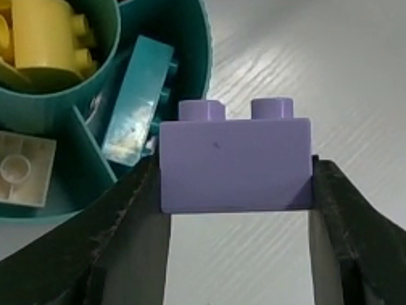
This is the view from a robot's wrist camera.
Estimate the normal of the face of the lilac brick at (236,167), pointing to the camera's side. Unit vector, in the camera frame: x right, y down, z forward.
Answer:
[-0.11, 0.06, -0.99]
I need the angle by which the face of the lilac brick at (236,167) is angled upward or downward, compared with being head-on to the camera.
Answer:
downward by 5°
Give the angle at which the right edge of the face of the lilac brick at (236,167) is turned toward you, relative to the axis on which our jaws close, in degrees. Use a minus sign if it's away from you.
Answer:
0
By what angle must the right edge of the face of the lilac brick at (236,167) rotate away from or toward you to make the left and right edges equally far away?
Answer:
turn it away from me by 3°
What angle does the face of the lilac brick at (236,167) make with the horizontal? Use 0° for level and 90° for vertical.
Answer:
24°
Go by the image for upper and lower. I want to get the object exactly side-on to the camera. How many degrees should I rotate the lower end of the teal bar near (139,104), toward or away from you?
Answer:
turn it away from me by 16°
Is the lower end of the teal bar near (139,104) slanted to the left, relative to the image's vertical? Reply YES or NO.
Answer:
YES
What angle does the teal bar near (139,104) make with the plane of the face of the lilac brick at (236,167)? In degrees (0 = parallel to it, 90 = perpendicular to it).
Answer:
19°
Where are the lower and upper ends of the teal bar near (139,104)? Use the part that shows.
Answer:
(115,166) and (162,42)
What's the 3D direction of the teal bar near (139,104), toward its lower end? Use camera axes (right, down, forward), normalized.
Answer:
[-0.30, 0.92, -0.24]
